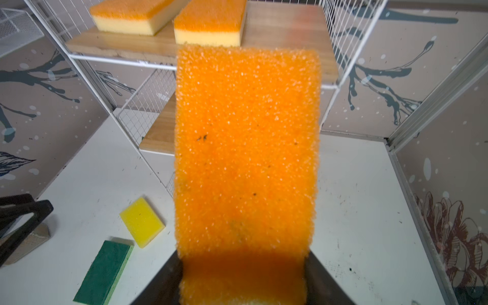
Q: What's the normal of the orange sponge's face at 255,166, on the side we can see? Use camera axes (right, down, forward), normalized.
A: [-0.02, 0.03, -1.00]
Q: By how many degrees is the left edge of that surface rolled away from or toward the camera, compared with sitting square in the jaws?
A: 2° away
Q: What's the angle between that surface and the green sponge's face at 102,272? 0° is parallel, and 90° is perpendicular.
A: 38°
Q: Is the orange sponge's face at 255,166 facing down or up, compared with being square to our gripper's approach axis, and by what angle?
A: 26° up
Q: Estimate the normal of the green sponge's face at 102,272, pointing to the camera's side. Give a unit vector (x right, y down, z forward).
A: [0.03, -0.58, -0.81]
